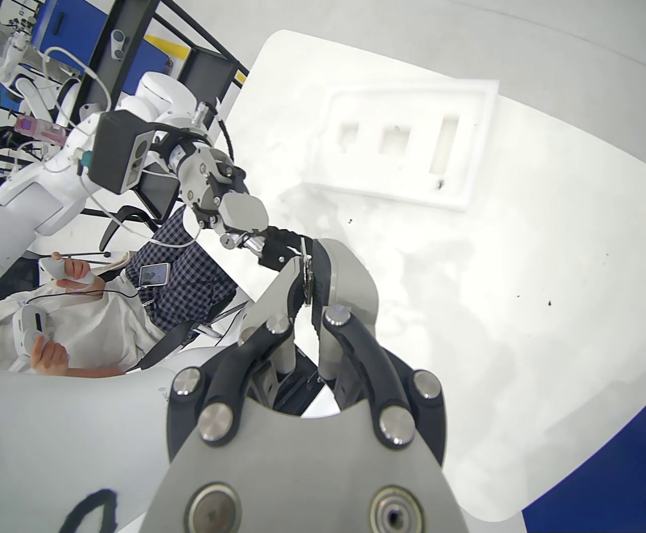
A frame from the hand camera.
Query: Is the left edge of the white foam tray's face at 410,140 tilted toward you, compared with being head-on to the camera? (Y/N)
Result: N
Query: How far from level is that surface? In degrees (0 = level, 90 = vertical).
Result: 1 degree.
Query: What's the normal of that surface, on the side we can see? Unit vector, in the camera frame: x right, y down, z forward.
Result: (-0.43, 0.00, -0.90)
